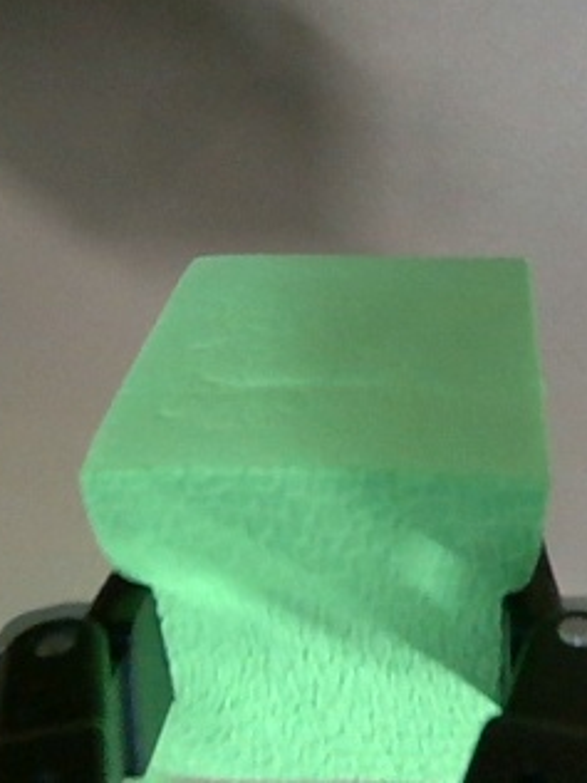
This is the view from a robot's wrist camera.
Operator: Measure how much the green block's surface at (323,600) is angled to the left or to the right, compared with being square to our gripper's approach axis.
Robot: Left by 3°.
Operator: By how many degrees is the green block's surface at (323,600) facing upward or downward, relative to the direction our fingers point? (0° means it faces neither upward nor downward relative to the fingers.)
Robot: Down by 15°.
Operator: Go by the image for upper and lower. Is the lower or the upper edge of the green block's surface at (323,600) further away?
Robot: Lower.
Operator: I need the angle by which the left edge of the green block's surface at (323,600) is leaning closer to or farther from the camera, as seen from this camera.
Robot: Farther by 9°.
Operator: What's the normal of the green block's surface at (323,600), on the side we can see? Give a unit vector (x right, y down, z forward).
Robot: [-0.14, 0.55, -0.82]
